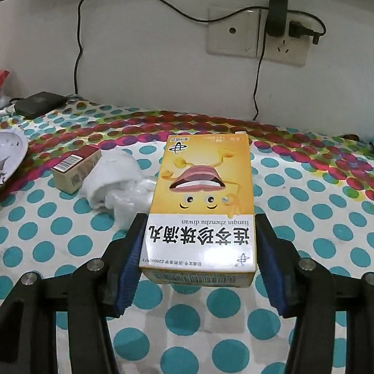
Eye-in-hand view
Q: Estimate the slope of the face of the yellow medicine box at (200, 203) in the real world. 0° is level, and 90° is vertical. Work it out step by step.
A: Normal (right, down, forward): [-0.15, -0.60, -0.78]
Up: [0.00, -0.77, -0.64]
Result: 15 degrees
